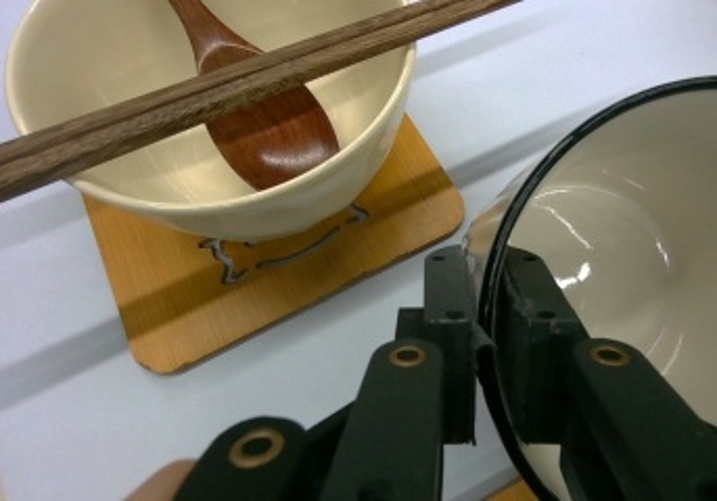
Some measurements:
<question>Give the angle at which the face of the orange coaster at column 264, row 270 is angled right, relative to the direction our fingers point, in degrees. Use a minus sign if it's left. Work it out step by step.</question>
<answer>Normal (right, down, forward): [-0.13, -0.38, -0.92]
Fingers: [0.17, -0.30, 0.94]
Result: 3</answer>
